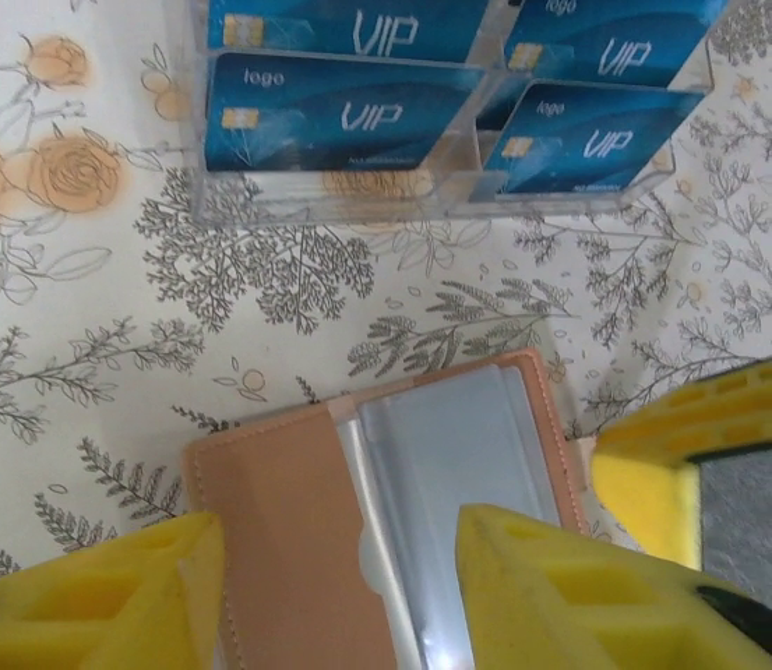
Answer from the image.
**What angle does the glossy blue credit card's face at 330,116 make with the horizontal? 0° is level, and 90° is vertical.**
79°

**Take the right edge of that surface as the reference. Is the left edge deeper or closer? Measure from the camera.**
closer

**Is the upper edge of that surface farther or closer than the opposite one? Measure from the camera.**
closer

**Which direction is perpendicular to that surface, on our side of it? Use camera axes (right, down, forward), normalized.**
x=0.25, y=0.93, z=-0.27

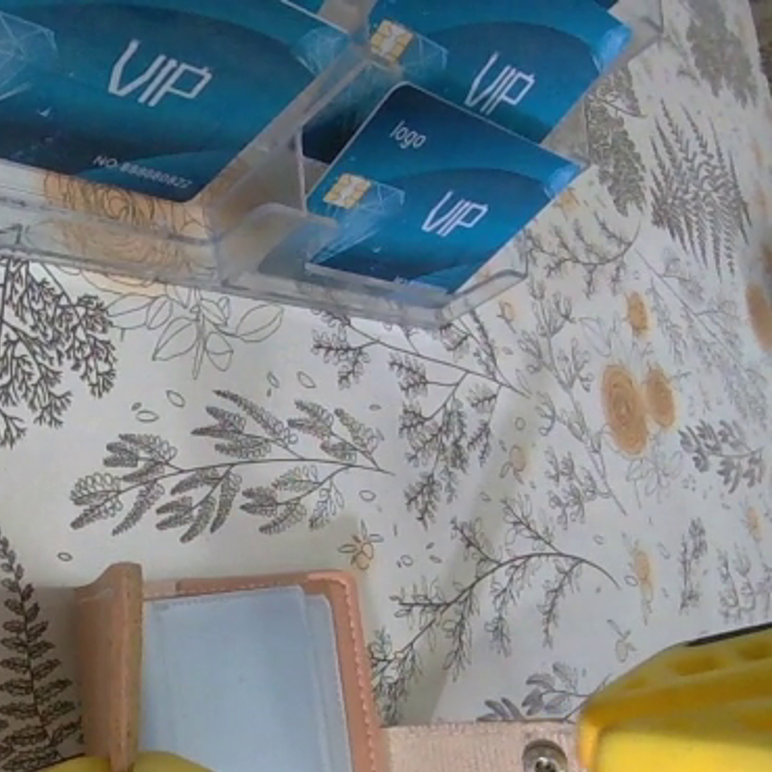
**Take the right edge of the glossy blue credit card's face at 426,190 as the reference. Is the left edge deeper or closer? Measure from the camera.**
closer

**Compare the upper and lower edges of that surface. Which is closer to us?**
upper

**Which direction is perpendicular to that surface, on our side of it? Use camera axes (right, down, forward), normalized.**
x=0.48, y=0.77, z=-0.42

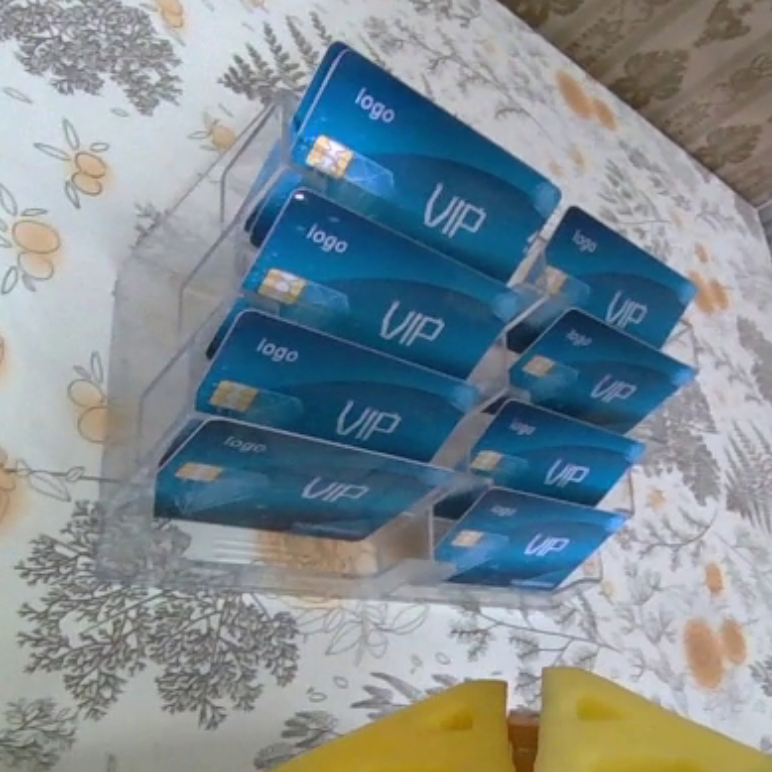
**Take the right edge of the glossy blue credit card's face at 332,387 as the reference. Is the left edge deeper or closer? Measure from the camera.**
closer

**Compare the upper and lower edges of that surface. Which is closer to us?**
upper

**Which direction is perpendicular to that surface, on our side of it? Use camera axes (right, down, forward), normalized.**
x=0.36, y=0.59, z=-0.72

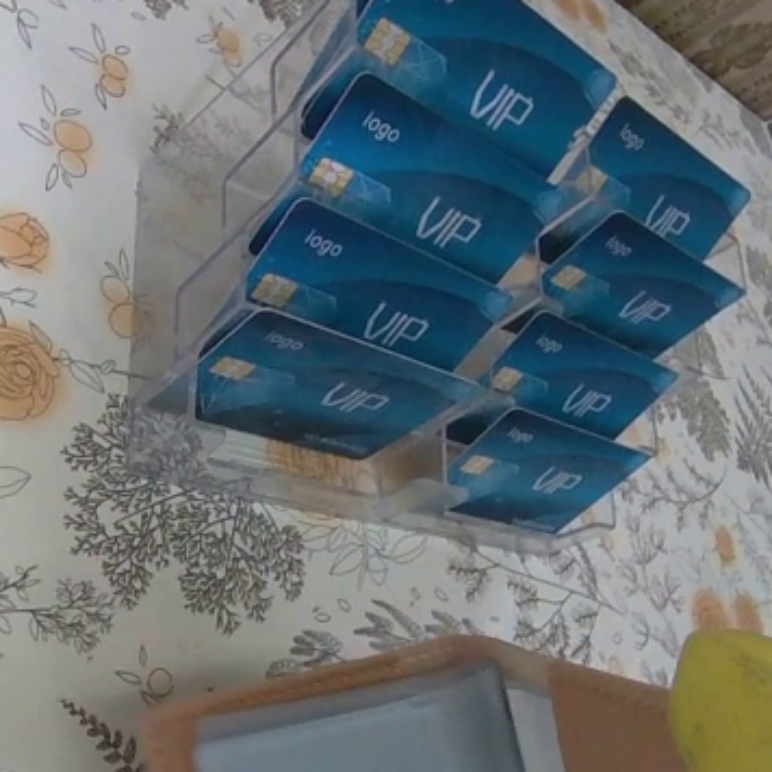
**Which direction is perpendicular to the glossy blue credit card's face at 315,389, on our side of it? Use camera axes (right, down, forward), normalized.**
x=0.20, y=0.85, z=-0.49

